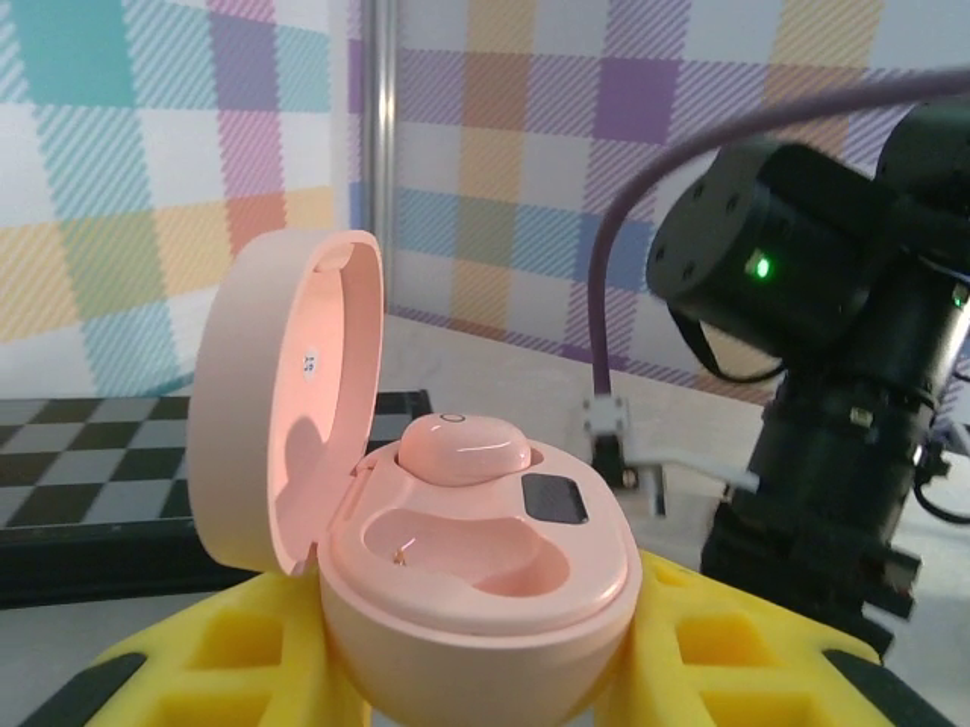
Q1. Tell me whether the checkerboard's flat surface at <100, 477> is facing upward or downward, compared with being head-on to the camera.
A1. Up.

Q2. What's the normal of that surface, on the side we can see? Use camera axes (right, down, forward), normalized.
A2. x=0.07, y=-0.91, z=-0.40

